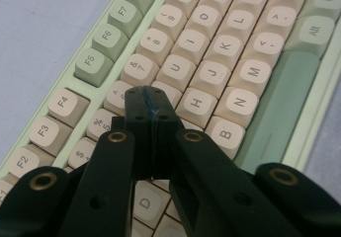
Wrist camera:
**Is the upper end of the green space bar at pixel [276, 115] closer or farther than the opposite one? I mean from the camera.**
Farther

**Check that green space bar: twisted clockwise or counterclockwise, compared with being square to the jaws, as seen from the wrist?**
Clockwise

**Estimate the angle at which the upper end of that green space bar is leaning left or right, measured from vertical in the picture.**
24° right

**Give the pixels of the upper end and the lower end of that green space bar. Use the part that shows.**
[305, 52] and [250, 172]

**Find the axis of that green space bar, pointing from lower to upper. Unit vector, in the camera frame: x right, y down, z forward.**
x=0.47, y=-0.84, z=0.28

